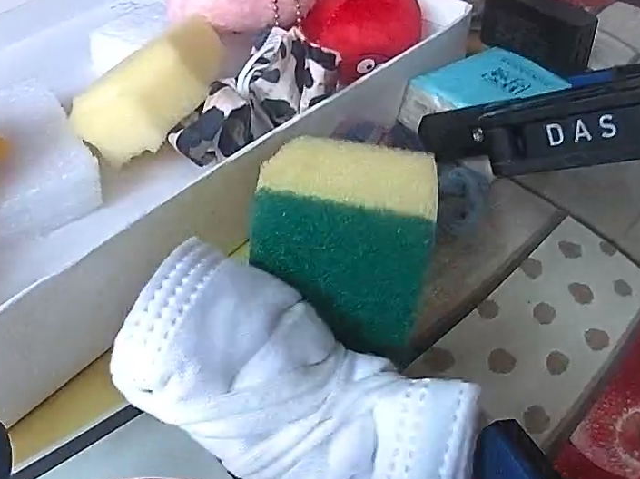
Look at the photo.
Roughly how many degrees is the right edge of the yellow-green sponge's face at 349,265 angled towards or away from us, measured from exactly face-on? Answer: 0 degrees
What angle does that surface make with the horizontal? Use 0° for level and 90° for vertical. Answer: 71 degrees
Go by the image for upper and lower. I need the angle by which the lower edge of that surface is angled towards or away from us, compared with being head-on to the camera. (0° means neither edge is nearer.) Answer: 28 degrees away from us
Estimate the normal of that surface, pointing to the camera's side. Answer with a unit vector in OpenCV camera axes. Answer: [-0.05, 0.43, -0.90]
